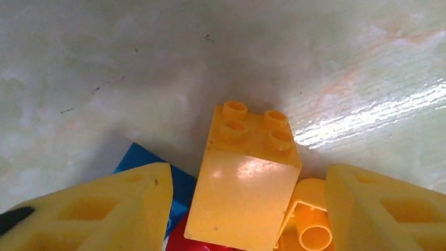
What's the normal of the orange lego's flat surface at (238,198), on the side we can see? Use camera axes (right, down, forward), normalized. (-0.08, 0.45, -0.89)
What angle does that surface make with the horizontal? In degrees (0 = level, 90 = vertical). 1°.
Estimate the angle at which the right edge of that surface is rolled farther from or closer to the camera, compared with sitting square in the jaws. 0°.
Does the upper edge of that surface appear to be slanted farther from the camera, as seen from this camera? No.
